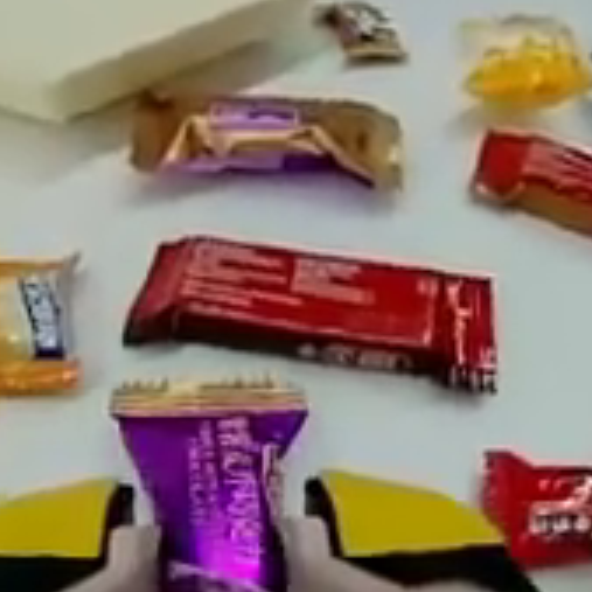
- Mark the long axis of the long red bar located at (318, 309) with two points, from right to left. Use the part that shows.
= (503, 337) and (134, 274)
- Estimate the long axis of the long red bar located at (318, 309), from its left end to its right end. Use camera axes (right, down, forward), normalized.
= (0.98, 0.18, 0.00)
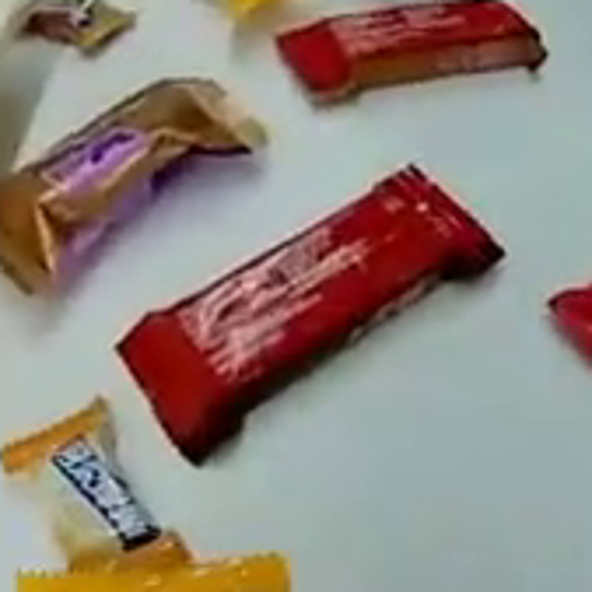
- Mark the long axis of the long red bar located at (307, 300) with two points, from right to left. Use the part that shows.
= (463, 191) and (148, 406)
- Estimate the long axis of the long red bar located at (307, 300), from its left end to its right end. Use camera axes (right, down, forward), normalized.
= (0.78, -0.52, 0.35)
